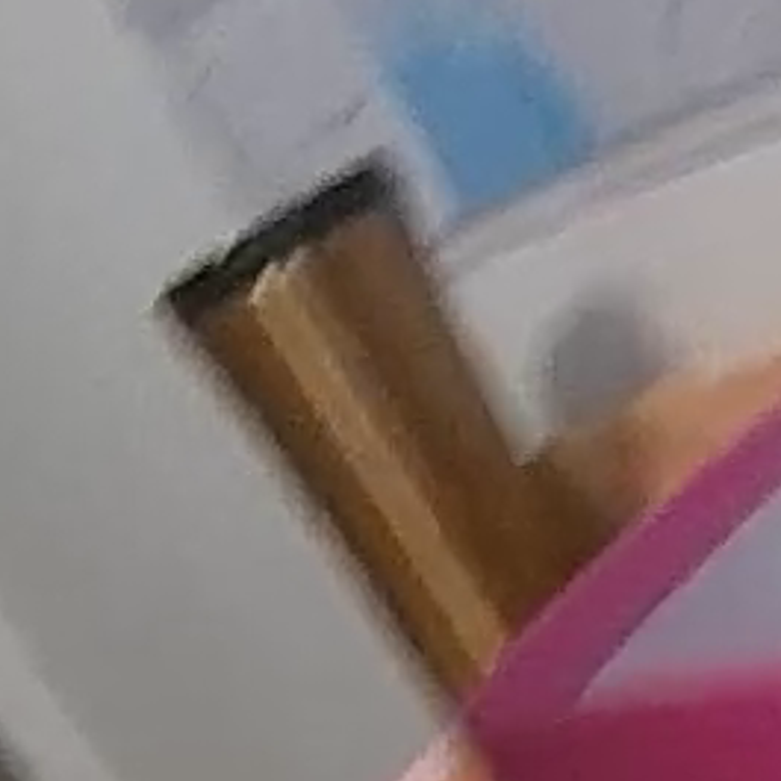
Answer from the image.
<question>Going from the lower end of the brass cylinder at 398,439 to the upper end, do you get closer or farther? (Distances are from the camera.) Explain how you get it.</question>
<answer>Ends: upper 262,223; lower 537,656
Axis, lower to upper (right, down, forward): x=-0.53, y=-0.83, z=-0.15
Result: closer</answer>
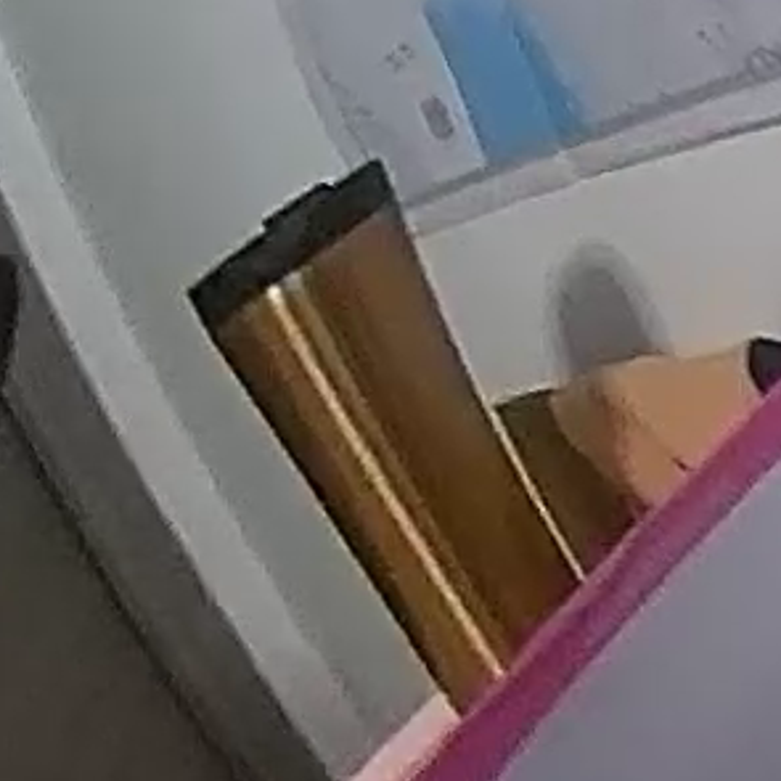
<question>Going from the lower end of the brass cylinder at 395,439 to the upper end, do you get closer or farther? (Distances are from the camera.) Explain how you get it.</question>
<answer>Ends: upper 283,208; lower 522,663
Axis, lower to upper (right, down, forward): x=-0.50, y=-0.84, z=-0.21
Result: closer</answer>
